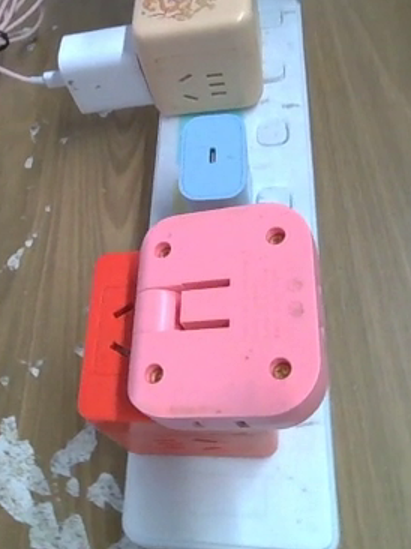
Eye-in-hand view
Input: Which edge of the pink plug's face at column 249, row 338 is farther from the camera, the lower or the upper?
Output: The upper edge
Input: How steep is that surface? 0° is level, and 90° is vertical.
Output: 10°
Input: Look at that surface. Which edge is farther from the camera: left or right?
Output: The left edge
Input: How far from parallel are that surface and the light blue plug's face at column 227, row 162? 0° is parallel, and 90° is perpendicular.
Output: 11°
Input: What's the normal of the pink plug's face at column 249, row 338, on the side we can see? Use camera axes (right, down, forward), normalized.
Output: x=-0.30, y=-0.43, z=-0.85
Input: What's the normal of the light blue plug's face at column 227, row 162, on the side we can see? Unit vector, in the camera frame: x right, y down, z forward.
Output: x=-0.10, y=-0.41, z=-0.90
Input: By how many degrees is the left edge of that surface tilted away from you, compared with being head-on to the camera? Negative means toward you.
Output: 6
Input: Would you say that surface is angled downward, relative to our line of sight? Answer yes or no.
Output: No
